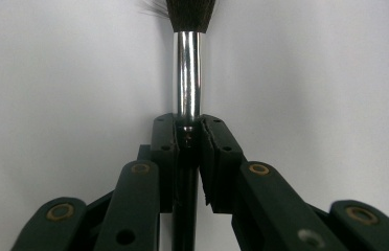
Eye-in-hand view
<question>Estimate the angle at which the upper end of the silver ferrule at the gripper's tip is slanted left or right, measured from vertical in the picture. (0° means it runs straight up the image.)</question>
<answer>right by 2°</answer>
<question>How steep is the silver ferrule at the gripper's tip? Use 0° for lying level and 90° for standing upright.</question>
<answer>2°</answer>
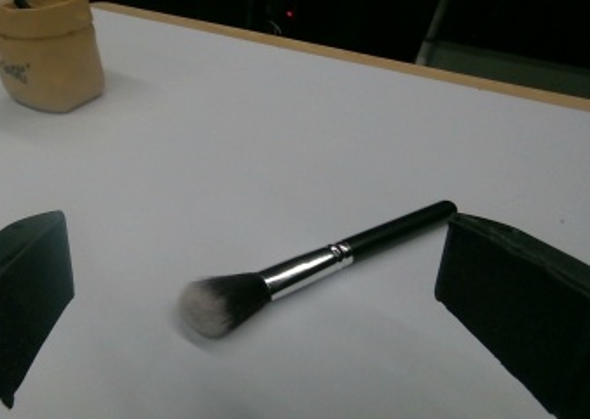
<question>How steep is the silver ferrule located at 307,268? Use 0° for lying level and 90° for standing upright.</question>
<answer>1°</answer>
